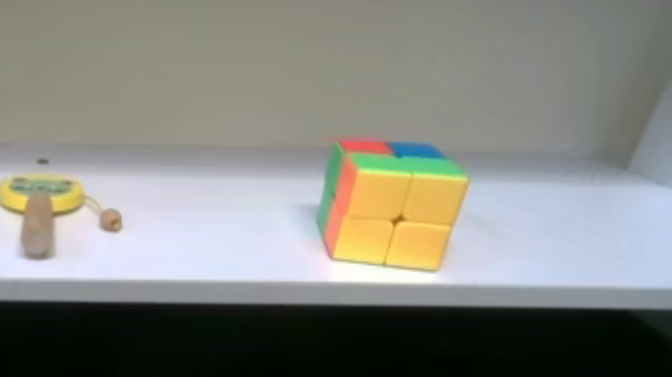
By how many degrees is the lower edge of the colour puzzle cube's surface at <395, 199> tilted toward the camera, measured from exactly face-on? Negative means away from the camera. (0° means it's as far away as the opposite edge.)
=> -20
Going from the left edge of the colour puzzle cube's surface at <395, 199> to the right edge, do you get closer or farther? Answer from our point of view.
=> farther
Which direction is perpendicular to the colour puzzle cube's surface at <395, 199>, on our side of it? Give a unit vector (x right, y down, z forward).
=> x=0.13, y=0.33, z=-0.94
